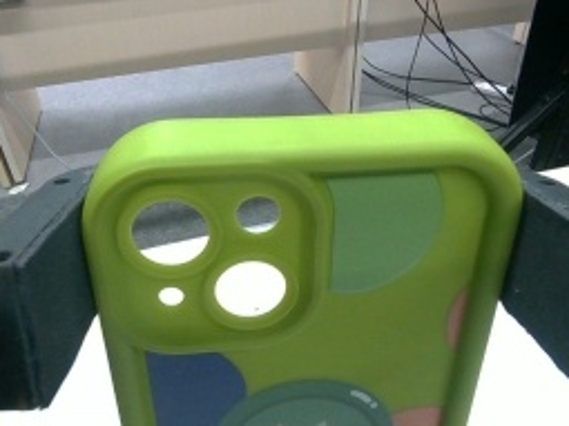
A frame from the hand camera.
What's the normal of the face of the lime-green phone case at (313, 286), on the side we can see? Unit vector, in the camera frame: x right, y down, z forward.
[0.11, 0.40, -0.91]
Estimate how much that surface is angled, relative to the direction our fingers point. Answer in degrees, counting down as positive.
0
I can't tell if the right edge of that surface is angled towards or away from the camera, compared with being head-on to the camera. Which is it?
away
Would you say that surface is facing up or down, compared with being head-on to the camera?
down
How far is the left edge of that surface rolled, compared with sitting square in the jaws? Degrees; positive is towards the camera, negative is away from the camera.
3
